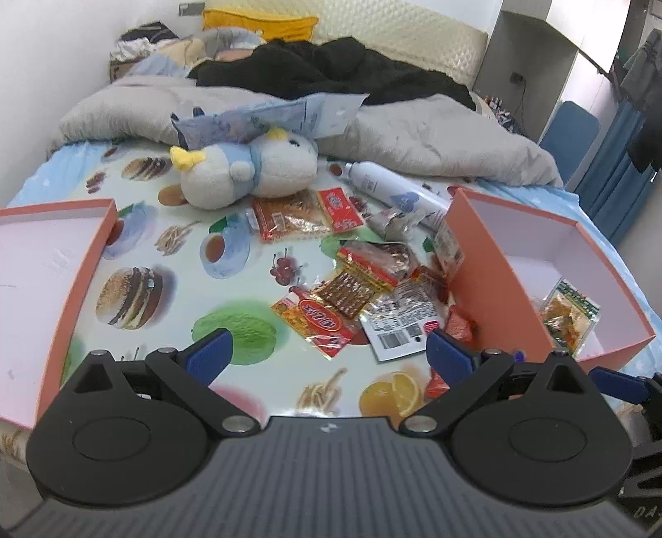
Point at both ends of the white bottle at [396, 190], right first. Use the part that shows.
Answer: [445, 214] and [345, 167]
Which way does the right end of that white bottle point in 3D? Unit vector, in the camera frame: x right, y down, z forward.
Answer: x=0.83, y=0.48, z=-0.28
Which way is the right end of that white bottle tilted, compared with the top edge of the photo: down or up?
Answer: down
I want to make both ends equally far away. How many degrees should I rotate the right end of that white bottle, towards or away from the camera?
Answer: turn it 13 degrees away from the camera
